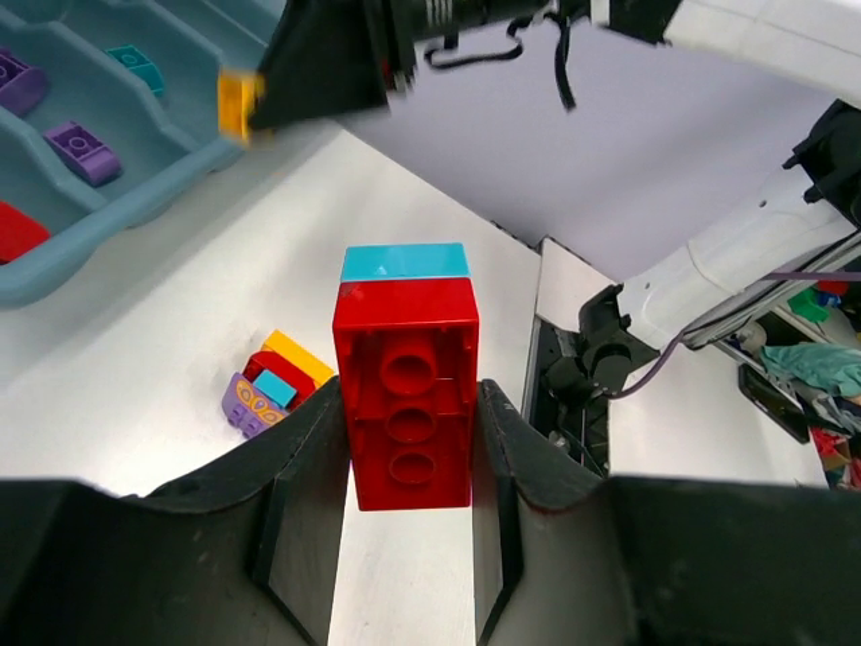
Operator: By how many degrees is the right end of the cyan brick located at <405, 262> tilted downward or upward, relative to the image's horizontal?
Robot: 2° upward
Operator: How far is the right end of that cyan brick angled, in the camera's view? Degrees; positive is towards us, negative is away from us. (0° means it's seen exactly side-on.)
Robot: 3
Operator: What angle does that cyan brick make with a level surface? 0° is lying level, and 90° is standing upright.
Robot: 31°
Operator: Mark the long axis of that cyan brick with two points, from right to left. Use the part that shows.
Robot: <469, 259> and <340, 265>
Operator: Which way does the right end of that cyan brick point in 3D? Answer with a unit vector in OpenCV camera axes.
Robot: (1.00, -0.04, 0.00)
